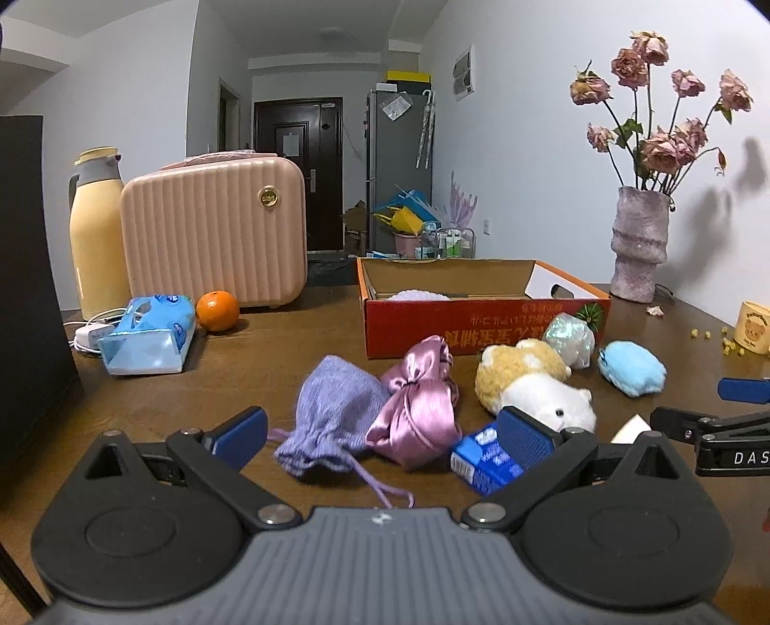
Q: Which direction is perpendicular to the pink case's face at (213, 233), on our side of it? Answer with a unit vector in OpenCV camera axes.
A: (0.19, 0.34, -0.92)
